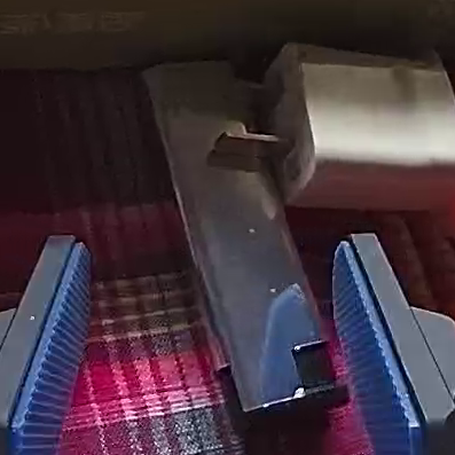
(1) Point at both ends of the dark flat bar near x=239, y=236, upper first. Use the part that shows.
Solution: x=182, y=60 and x=296, y=411
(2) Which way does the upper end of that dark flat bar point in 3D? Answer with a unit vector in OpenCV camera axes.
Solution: x=-0.29, y=-0.90, z=0.33
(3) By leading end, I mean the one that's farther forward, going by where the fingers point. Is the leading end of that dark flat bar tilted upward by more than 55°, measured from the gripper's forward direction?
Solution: nope
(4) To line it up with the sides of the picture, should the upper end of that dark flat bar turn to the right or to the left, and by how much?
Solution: turn it 18° right
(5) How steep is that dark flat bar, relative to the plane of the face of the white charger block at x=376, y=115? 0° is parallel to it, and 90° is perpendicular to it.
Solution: 0°
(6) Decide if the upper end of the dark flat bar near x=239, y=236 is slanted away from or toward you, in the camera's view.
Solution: away
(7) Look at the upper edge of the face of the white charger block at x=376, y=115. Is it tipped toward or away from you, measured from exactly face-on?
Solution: away
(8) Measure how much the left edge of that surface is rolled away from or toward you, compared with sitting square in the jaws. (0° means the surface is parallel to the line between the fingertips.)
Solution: 17° toward
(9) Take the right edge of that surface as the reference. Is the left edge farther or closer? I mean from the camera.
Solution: closer
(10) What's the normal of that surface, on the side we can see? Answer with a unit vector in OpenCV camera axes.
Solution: x=0.33, y=-0.41, z=-0.85
